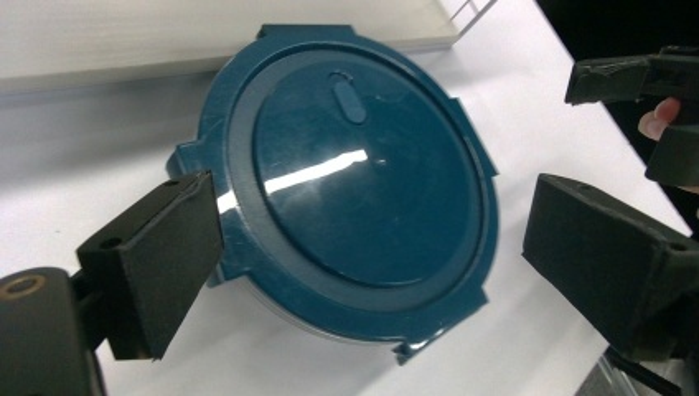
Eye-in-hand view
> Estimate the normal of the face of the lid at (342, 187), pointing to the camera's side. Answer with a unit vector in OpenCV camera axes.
x=0.45, y=-0.34, z=-0.83
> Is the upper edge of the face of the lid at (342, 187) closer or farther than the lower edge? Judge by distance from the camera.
farther
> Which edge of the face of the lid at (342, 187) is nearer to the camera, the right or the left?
left
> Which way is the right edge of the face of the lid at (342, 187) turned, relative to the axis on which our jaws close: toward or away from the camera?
away
